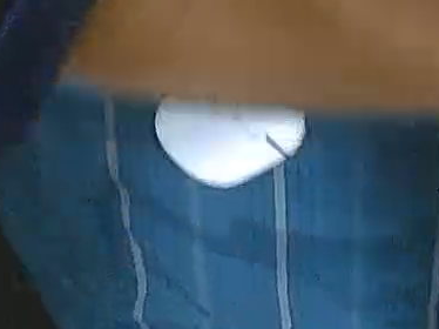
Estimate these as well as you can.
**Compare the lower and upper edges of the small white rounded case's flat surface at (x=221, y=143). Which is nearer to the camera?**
Upper.

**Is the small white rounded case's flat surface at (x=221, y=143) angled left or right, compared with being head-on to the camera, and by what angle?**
9 deg left.

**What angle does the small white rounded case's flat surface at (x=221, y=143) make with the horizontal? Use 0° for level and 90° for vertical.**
9 deg.

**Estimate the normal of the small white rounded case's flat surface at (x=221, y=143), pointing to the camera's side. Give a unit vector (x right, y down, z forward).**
(-0.12, 0.66, -0.74)

